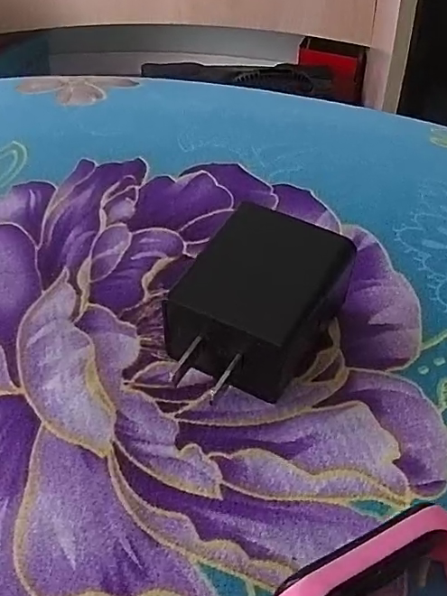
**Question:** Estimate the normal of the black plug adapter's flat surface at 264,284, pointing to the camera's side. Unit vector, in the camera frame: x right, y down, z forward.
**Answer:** [0.00, -0.67, -0.74]

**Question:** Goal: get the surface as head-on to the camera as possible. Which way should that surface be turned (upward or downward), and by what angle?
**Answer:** turn it downward by 44 degrees

